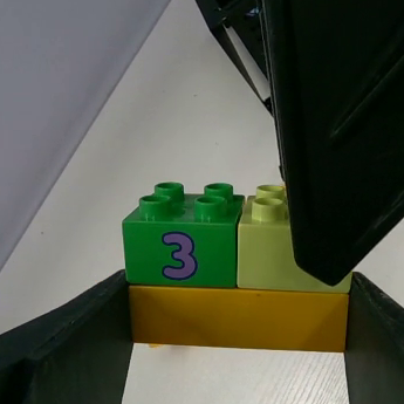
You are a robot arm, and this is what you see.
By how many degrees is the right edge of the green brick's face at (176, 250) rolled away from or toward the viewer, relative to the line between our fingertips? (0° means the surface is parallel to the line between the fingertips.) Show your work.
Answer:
Normal (right, down, forward): (-0.19, 0.25, -0.95)
Line between the fingertips: (0.99, 0.00, -0.11)
Result: Toward by 5 deg.
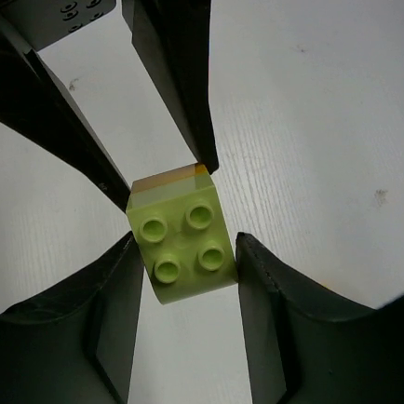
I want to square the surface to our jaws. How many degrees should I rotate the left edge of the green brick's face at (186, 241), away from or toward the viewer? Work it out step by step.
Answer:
Normal (right, down, forward): (0.10, 0.26, -0.96)
Line between the fingertips: (1.00, -0.01, 0.01)
Result: Turn it away from the viewer by 5 deg.
